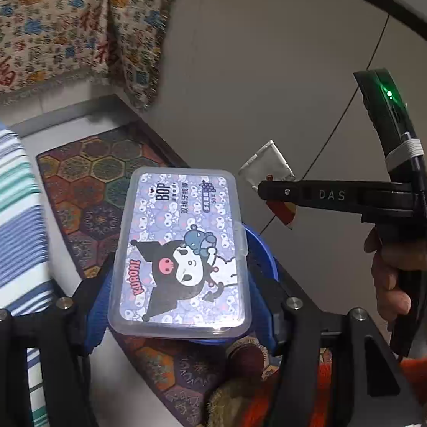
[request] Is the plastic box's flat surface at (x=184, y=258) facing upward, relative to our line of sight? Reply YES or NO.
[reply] YES
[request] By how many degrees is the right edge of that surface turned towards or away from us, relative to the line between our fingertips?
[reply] Away by 2 degrees
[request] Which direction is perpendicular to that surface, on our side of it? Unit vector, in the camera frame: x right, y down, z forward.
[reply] [0.17, -0.53, -0.83]
